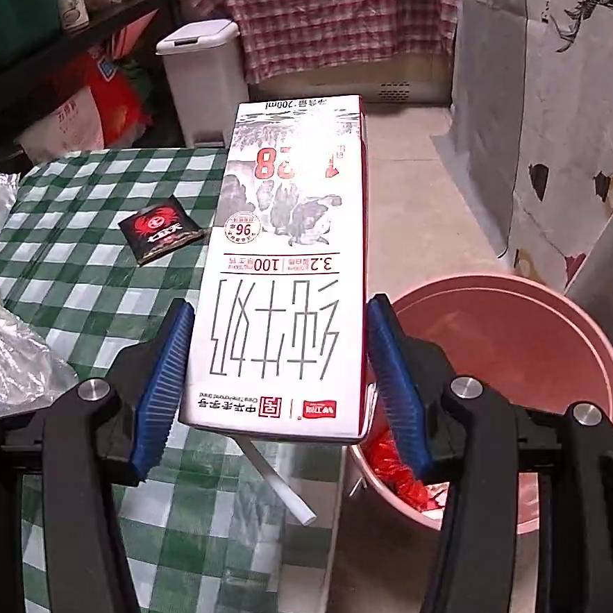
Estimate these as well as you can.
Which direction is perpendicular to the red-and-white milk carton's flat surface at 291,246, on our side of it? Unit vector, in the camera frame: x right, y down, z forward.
(-0.11, -0.34, -0.94)
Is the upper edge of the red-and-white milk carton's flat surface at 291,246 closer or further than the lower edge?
further
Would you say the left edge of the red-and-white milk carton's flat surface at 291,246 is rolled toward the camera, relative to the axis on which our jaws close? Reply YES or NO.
NO
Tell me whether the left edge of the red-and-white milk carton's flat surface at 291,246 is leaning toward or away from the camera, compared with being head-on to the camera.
away from the camera
